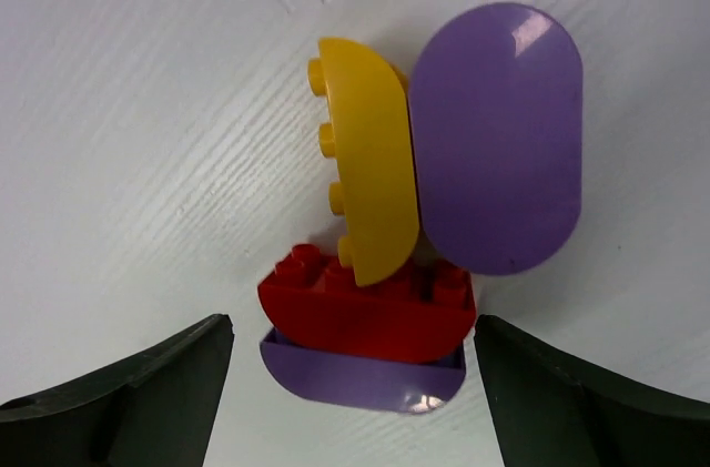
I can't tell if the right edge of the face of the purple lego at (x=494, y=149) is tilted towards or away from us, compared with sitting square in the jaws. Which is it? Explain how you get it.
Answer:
Normal (right, down, forward): [-0.18, 0.31, -0.93]
Line between the fingertips: [1.00, -0.01, -0.01]
Result: Towards us.
